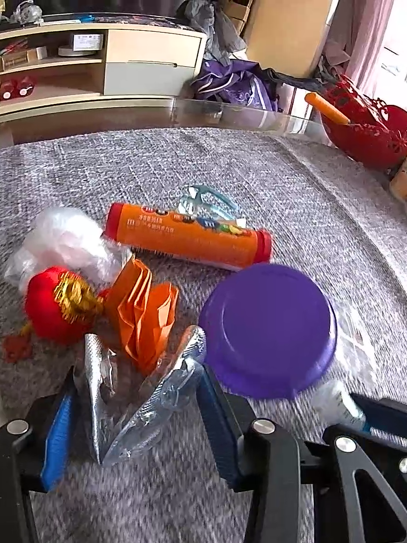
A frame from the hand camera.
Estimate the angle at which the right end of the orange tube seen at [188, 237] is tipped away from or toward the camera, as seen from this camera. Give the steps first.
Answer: Ends: right [269, 258]; left [106, 220]
Axis, left to right (right, down, forward): [0.96, 0.21, 0.18]
Result: away by 7 degrees
